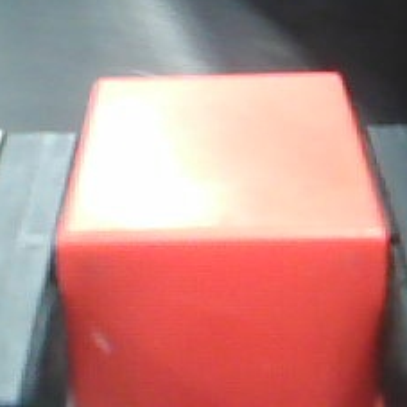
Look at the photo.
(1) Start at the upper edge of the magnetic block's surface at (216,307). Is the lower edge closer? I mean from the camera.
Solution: no
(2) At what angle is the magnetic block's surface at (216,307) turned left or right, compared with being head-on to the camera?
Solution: 1° right
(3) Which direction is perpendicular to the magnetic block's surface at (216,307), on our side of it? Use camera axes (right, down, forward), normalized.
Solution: (0.00, 0.47, -0.88)
